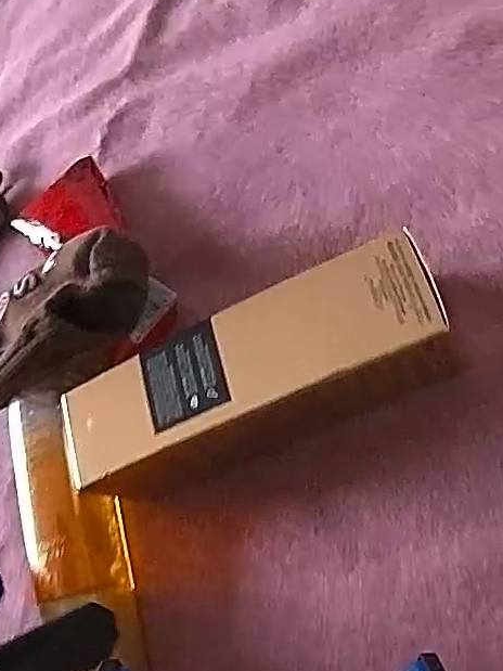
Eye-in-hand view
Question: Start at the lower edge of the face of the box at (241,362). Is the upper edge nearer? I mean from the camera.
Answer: no

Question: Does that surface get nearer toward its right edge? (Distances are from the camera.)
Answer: yes

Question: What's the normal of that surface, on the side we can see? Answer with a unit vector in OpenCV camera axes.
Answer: (-0.44, -0.33, -0.84)

